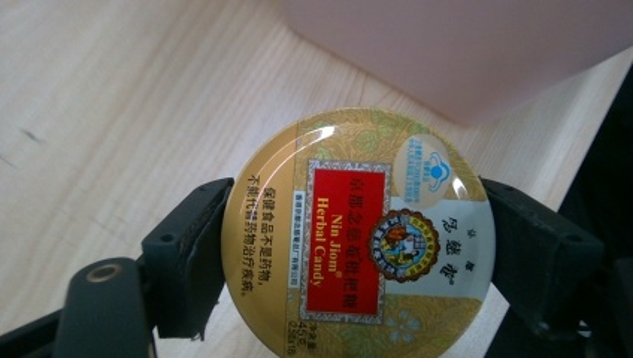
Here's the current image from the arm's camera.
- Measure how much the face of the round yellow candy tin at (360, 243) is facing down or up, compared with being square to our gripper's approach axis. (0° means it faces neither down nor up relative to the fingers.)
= 20° up.
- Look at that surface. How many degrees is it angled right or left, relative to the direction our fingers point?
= 1° left.
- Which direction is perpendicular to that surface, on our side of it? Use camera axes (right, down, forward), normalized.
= (-0.02, -0.05, -1.00)
